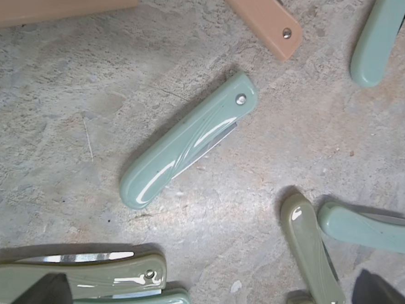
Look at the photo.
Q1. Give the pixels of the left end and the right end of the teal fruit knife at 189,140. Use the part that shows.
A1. 121,200 and 253,83

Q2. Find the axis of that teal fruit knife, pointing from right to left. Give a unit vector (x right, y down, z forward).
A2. (-0.77, 0.64, 0.02)

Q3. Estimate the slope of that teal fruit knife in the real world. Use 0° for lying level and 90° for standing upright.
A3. 3 degrees

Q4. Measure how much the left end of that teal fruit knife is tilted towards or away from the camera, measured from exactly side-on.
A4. Away by 2 degrees

